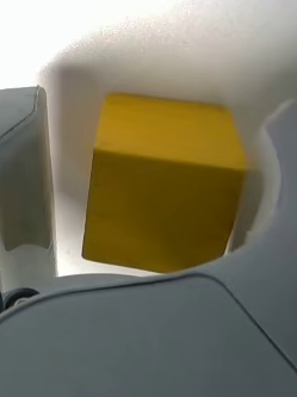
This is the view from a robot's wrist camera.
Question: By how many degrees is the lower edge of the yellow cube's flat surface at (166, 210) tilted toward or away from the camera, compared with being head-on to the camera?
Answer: 32 deg away from the camera

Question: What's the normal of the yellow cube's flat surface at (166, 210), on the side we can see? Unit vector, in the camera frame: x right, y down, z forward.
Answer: [-0.03, 0.51, -0.86]

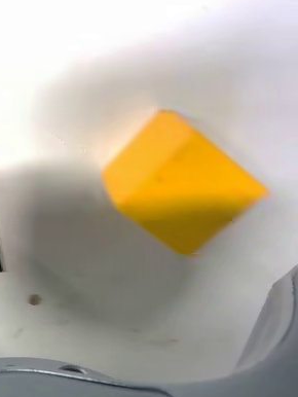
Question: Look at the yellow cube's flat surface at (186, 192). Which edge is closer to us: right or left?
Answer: the left edge

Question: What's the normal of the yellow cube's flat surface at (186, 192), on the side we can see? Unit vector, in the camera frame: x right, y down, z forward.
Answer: [0.27, 0.39, -0.88]

